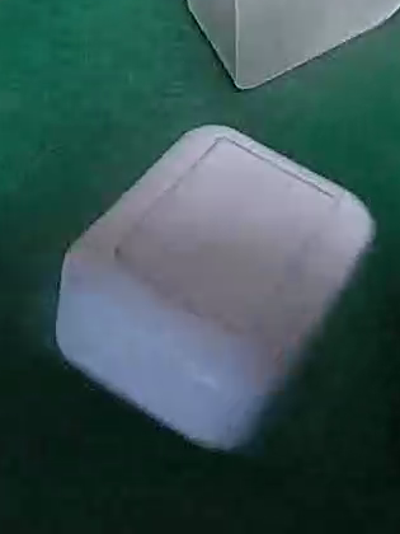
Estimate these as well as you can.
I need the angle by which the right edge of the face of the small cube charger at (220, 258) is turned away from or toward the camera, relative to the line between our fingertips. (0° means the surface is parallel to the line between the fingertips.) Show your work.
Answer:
Normal (right, down, forward): (0.09, -0.39, -0.91)
Line between the fingertips: (1.00, 0.00, 0.01)
Result: 5 degrees away
